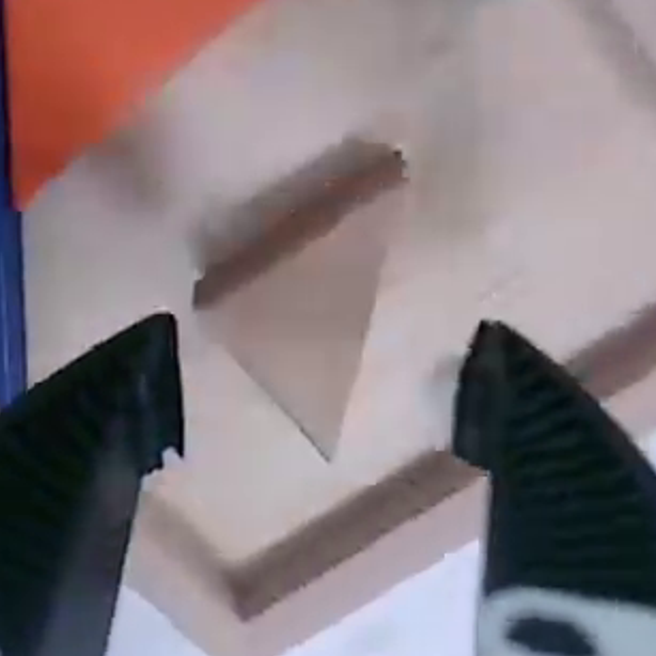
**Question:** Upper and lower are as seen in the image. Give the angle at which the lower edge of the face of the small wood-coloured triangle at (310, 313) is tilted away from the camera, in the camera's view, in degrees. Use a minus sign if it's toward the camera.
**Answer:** 33

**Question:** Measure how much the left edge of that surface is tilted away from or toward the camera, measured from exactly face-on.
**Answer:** Toward the camera by 4 deg

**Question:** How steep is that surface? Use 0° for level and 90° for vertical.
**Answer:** 3 deg

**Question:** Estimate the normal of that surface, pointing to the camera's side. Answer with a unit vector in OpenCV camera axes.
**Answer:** [0.07, 0.55, -0.83]

